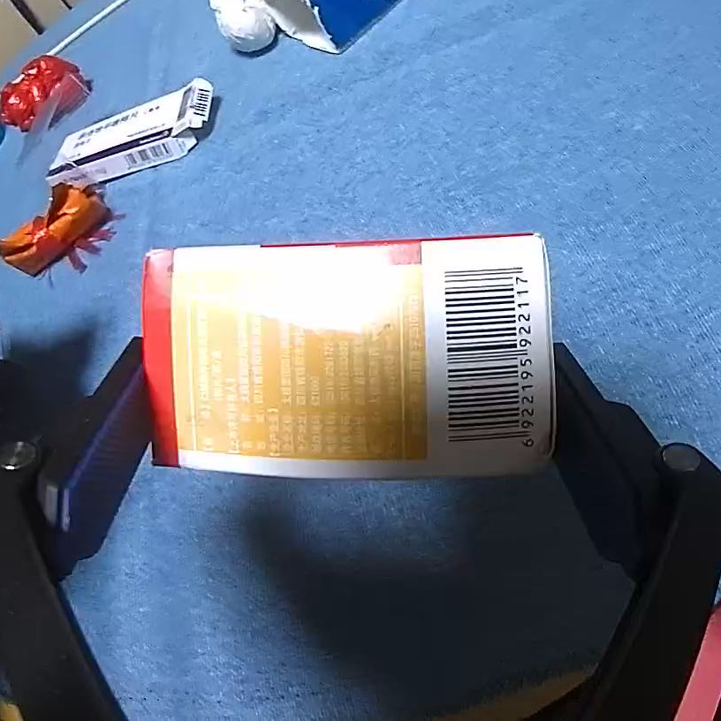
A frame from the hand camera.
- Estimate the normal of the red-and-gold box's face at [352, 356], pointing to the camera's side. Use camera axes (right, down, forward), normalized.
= x=-0.11, y=0.05, z=-0.99
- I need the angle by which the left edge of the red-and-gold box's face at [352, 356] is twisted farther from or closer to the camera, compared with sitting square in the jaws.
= 8° farther
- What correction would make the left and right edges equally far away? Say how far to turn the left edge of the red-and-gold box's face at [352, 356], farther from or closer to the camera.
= turn it 7° closer to the camera
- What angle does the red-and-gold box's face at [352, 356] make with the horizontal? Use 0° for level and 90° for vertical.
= 30°
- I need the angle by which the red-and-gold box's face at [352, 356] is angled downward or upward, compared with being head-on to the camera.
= 2° down
